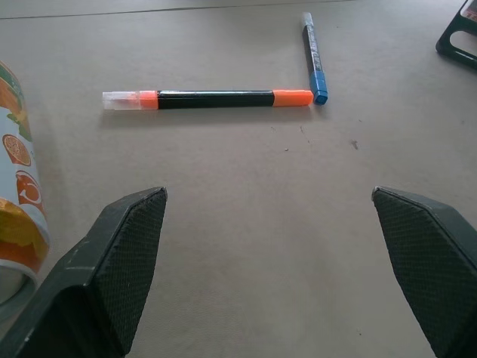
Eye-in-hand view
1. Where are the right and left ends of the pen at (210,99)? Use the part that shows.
(312,98) and (102,101)
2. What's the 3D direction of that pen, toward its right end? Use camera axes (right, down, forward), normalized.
(0.96, -0.08, 0.25)
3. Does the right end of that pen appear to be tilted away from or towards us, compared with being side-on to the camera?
away from us
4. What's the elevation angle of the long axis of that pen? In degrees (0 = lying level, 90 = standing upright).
2 deg
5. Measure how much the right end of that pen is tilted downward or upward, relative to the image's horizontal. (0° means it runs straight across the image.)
1 deg upward
